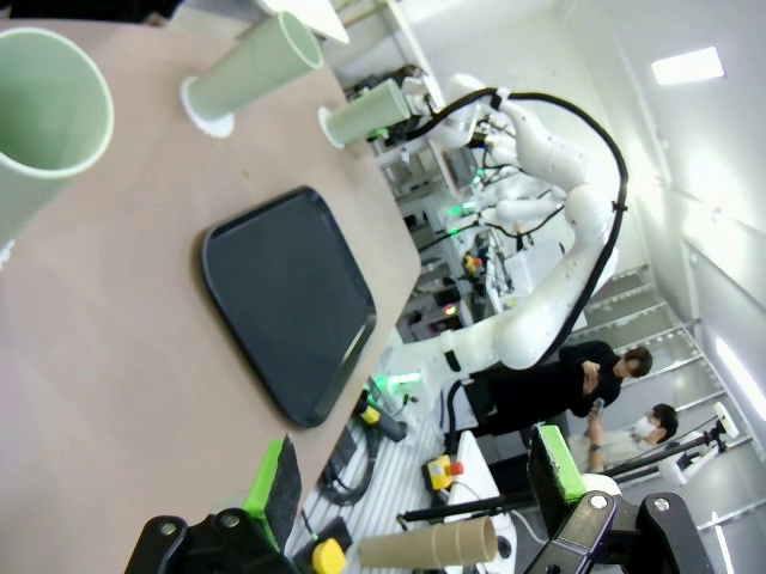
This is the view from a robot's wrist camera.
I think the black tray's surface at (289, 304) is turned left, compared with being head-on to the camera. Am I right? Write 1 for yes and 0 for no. 0
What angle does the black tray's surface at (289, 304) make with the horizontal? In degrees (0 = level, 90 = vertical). 0 degrees
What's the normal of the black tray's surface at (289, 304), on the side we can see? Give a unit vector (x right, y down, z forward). x=0.87, y=-0.31, z=-0.37
